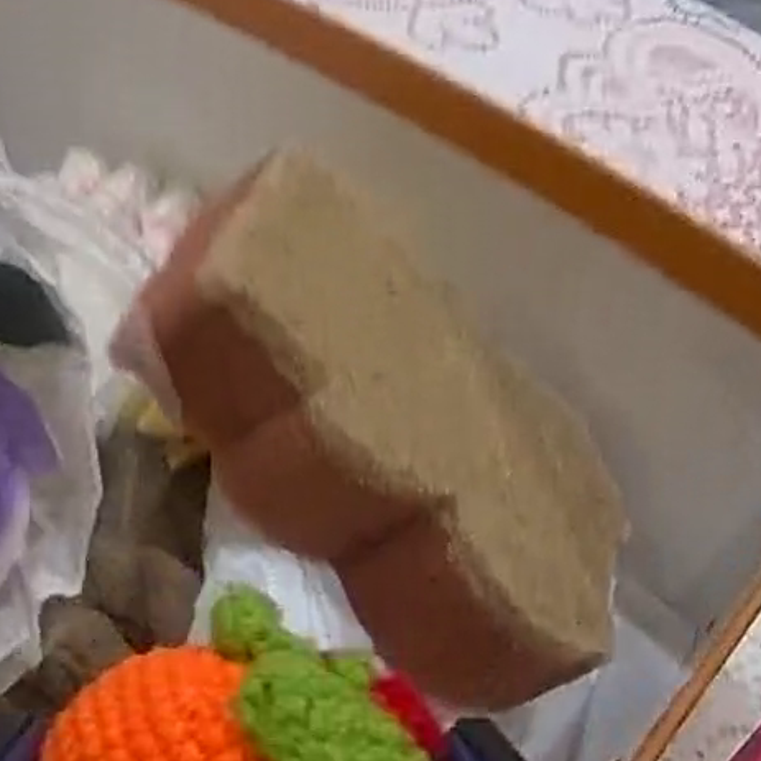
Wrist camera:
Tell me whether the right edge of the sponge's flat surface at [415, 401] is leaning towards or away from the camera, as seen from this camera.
away from the camera
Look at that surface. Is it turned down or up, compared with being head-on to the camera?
up
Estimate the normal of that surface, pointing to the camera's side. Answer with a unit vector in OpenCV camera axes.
[0.74, -0.48, -0.47]
